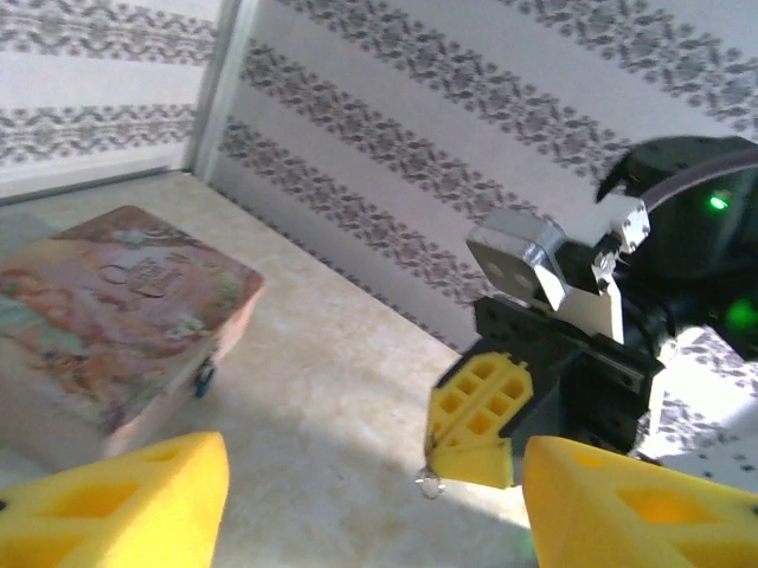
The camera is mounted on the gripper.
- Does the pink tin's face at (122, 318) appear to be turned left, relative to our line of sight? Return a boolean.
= false
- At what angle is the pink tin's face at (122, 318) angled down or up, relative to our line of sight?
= 46 degrees up
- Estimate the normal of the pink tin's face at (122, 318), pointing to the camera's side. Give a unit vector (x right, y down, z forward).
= [0.44, -0.75, -0.49]
